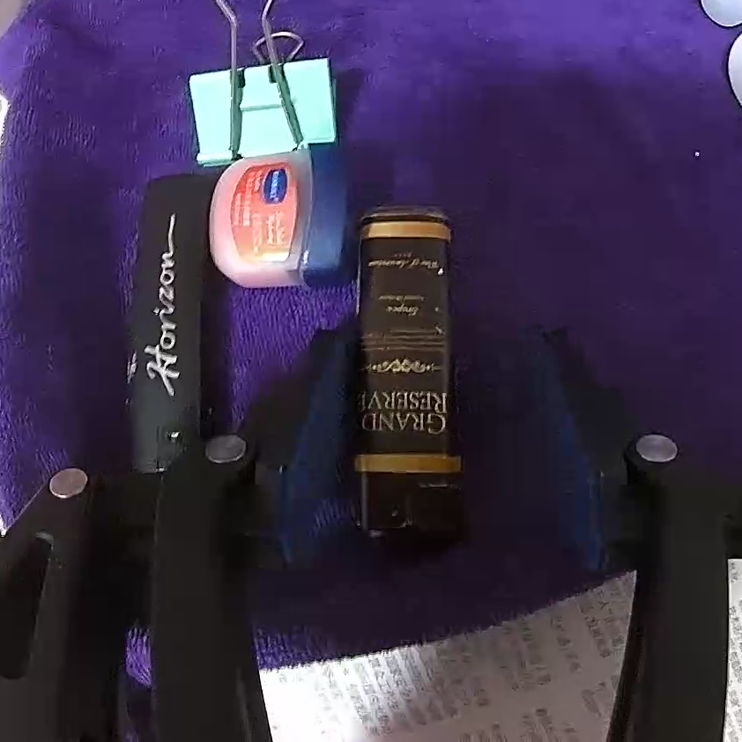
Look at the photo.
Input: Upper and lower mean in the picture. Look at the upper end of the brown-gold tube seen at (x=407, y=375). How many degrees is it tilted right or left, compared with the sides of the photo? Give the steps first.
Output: Ends: upper (x=403, y=208); lower (x=413, y=541)
Result: left by 2 deg
